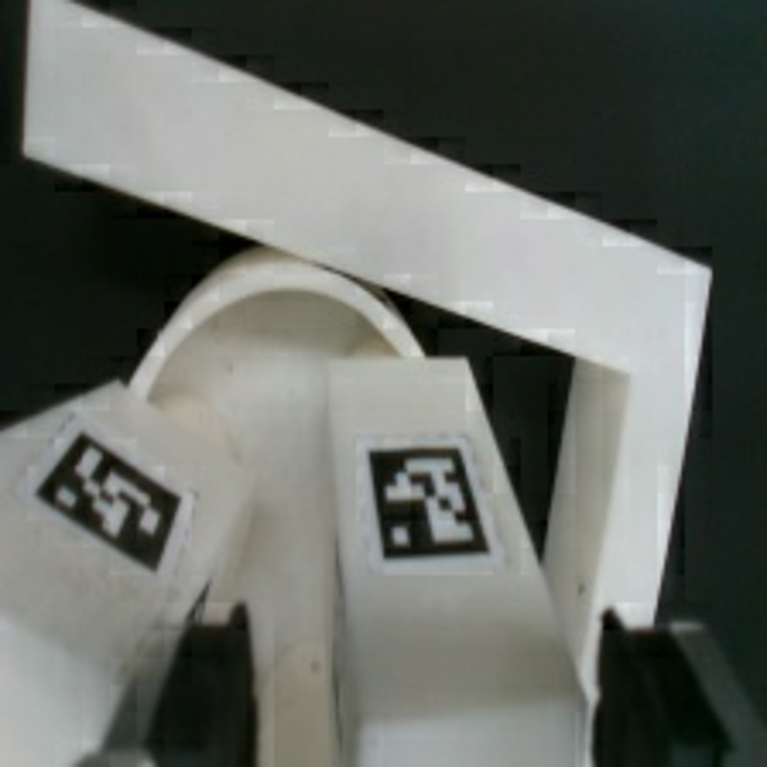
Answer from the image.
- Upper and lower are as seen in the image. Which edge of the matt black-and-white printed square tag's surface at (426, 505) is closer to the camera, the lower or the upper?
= lower
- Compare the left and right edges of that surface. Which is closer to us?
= left
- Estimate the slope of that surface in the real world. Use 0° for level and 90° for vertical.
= 76 degrees
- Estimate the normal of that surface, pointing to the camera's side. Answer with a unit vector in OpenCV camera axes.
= [0.10, -0.90, -0.43]
